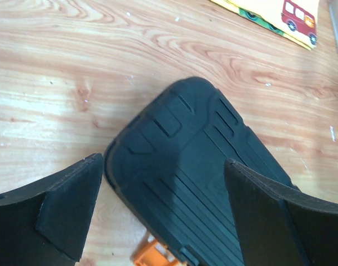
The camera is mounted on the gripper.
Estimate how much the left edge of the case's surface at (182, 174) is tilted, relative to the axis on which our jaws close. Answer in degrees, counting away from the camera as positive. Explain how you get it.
Normal (right, down, forward): (0.37, -0.14, -0.92)
Line between the fingertips: (1.00, 0.02, 0.02)
Result: -21
